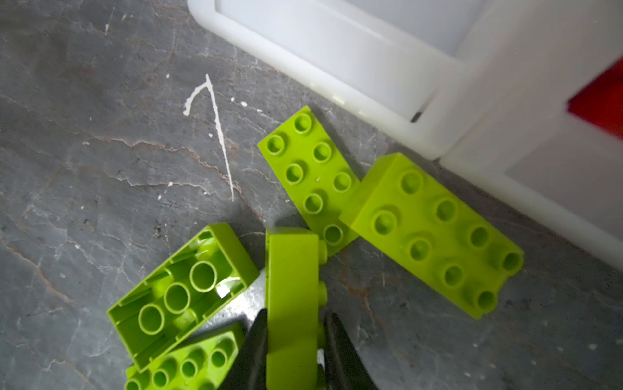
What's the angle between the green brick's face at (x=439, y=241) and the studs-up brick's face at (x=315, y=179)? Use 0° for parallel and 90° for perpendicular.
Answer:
10 deg
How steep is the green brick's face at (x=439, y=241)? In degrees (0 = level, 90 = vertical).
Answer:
10 deg
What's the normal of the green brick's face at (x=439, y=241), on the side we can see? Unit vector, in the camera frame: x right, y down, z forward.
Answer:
x=0.06, y=0.07, z=-1.00
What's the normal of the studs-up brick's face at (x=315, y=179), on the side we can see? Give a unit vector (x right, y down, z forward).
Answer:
x=-0.07, y=-0.05, z=-1.00
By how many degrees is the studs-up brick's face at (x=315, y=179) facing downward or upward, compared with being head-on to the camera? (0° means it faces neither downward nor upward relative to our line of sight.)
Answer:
up by 7 deg
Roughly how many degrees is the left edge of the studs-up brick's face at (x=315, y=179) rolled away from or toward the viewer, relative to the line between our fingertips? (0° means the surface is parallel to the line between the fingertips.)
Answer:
away by 7 deg
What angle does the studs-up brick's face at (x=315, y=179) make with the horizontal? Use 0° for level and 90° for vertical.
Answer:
1 deg
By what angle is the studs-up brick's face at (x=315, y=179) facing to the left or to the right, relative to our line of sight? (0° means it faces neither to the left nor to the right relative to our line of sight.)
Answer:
left by 3 deg
